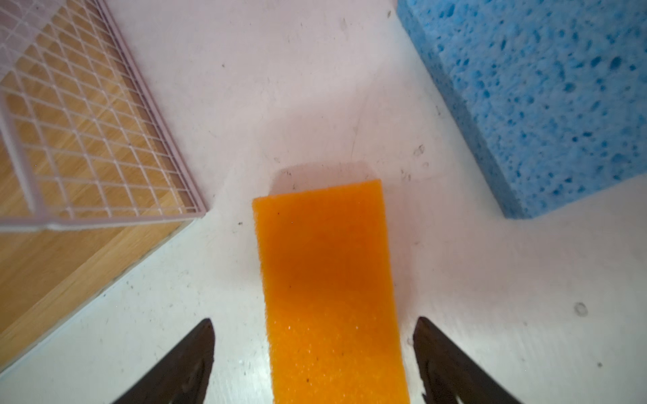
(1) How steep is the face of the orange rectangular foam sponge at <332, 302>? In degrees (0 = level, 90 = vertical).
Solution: 3°
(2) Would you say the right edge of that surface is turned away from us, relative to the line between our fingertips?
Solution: No
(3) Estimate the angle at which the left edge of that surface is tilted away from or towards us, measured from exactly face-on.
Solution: Away by 6°
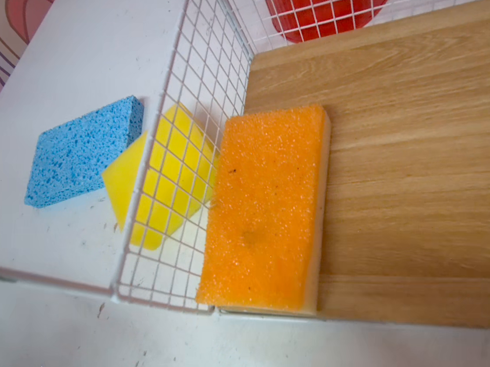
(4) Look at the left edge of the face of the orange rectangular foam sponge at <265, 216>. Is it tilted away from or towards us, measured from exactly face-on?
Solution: Away
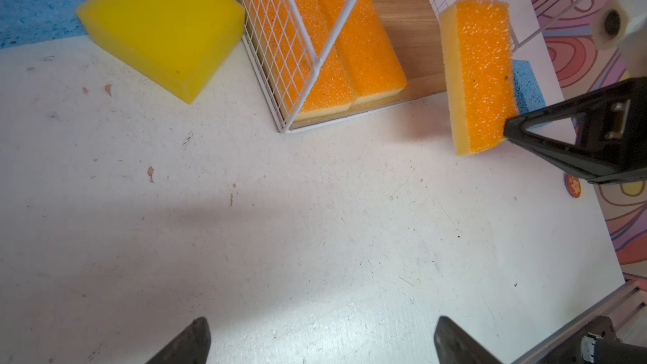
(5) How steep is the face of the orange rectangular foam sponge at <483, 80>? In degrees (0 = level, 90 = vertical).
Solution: 20°
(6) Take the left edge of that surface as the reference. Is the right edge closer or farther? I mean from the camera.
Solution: Farther
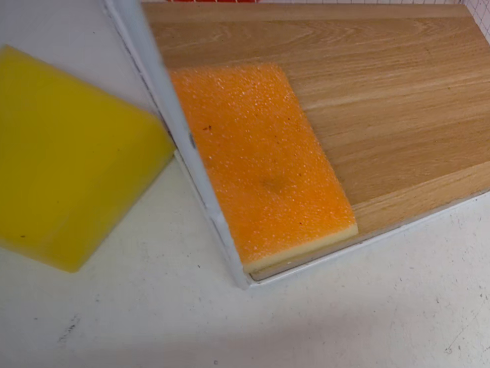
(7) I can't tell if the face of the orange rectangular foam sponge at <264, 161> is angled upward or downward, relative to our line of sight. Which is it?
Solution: Up
